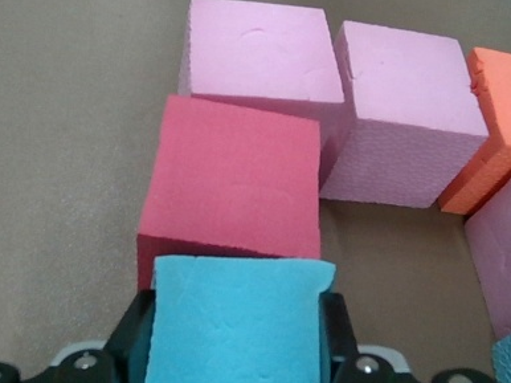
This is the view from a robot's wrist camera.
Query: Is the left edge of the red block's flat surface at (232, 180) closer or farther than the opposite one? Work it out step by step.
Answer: Normal (right, down, forward): x=0.18, y=-0.51, z=-0.84
Result: closer
